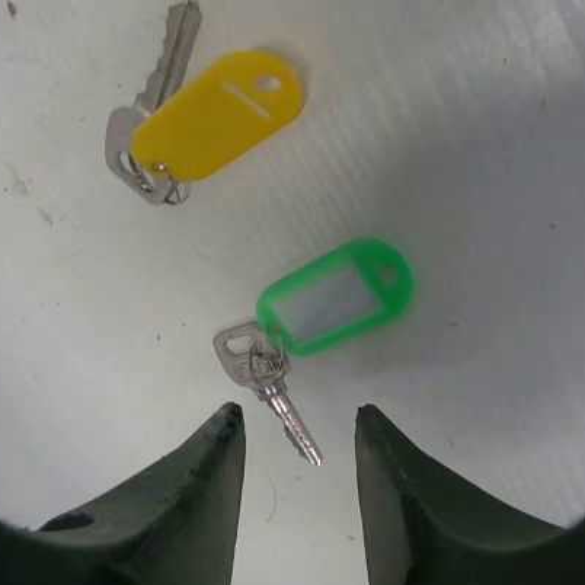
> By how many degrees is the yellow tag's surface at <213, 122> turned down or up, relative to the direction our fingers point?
12 degrees down
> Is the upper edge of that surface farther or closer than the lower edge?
closer
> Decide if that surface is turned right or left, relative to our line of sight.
left
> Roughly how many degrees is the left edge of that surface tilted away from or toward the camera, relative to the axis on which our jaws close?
4 degrees away
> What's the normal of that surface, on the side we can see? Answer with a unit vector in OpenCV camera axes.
x=-0.08, y=0.83, z=-0.55
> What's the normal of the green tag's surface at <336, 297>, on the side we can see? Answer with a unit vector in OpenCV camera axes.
x=-0.49, y=0.42, z=-0.76
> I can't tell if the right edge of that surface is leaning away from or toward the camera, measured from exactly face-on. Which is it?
toward
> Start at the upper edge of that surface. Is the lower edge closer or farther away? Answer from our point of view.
farther away
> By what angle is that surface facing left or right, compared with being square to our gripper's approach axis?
29 degrees left
